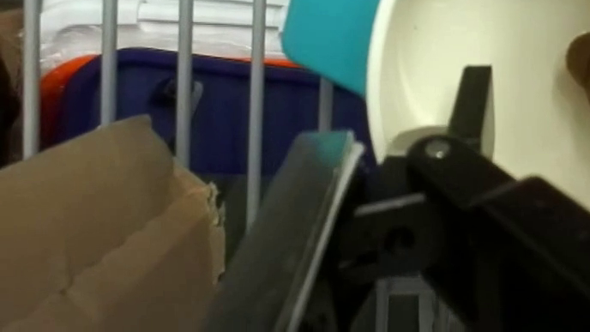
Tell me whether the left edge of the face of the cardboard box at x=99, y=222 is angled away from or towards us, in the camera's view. towards us
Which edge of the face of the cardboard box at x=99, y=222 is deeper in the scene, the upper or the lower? the upper edge
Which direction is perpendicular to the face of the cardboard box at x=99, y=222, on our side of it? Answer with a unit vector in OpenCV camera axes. x=0.89, y=-0.26, z=-0.38
